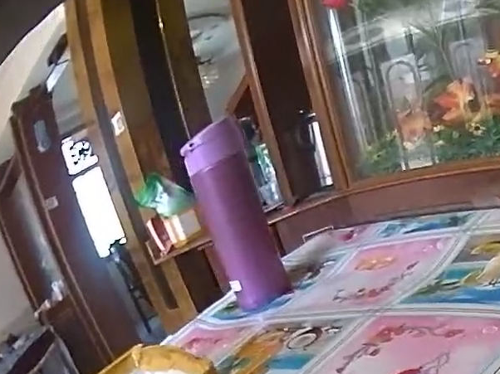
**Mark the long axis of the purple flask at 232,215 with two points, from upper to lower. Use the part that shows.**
201,128 and 269,303

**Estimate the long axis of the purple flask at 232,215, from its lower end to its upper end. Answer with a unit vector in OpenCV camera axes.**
[-0.39, -0.92, 0.00]

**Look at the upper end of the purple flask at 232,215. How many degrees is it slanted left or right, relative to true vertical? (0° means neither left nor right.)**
left by 1 degree

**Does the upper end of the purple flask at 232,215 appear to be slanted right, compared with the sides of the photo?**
nope

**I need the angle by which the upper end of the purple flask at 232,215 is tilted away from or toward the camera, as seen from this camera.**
toward by 2 degrees

